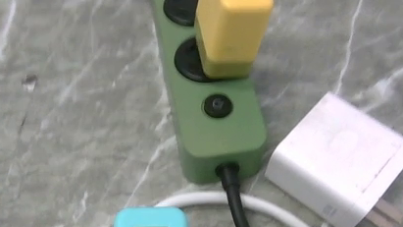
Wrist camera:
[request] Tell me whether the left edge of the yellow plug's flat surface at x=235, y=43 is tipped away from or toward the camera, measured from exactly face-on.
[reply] toward
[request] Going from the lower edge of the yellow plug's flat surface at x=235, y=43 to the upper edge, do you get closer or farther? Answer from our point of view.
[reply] closer
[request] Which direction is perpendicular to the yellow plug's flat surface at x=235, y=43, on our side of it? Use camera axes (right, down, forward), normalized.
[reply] [0.12, 0.79, -0.60]
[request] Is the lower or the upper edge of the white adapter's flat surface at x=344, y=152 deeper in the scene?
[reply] upper
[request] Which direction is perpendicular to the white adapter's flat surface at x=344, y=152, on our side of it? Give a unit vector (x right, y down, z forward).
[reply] [0.01, -0.62, -0.78]
